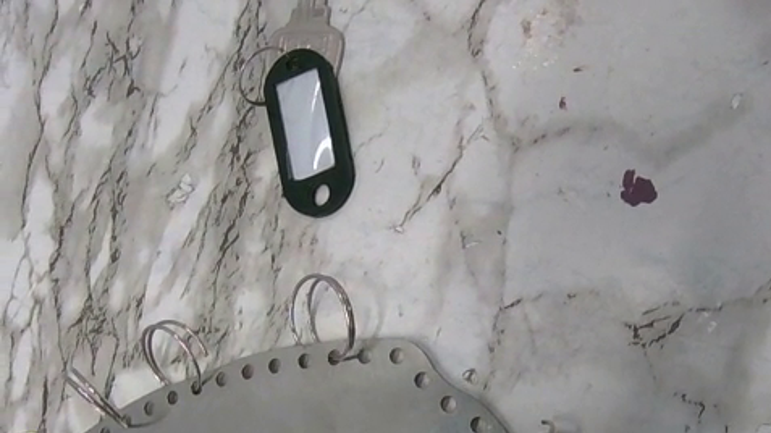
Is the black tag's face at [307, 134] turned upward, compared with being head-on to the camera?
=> yep
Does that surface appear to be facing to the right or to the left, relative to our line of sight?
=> to the left
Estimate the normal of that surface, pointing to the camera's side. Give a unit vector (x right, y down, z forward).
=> (-0.46, -0.28, -0.84)
